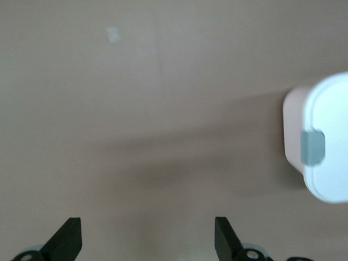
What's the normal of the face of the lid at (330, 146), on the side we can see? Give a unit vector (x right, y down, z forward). x=0.06, y=0.21, z=-0.98
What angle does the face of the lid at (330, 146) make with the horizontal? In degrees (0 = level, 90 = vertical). 1 degree
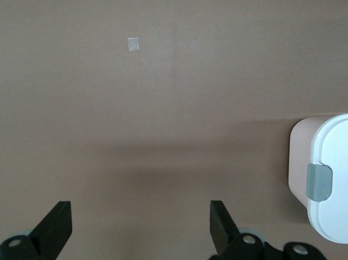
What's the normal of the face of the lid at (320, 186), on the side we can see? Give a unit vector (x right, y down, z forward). x=0.07, y=0.18, z=-0.98
